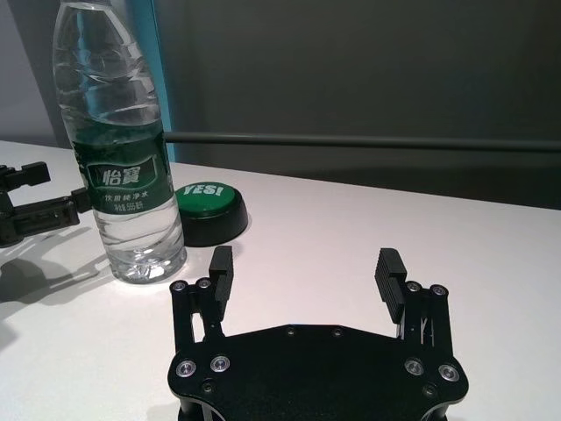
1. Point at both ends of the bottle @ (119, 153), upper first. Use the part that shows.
(83, 0) and (150, 282)
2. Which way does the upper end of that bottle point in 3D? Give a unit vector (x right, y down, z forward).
(0.00, -0.87, -0.49)
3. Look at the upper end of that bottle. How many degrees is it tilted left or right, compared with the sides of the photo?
13 degrees left
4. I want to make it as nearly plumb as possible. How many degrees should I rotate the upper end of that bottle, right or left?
turn it 1 degree left
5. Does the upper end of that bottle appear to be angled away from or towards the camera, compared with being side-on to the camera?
towards the camera
